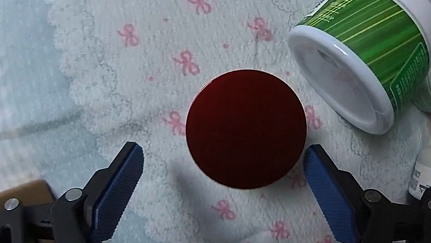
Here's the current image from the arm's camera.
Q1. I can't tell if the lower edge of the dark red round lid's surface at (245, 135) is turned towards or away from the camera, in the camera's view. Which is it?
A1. Away from the camera

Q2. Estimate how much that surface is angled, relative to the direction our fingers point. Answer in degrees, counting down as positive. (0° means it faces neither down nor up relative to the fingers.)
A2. -18

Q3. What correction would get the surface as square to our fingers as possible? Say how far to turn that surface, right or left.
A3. Turn it right by 2 degrees

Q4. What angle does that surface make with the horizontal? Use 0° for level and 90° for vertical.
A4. 1 degree

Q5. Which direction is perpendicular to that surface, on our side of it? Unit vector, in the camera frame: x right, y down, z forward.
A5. x=-0.06, y=0.11, z=-0.99

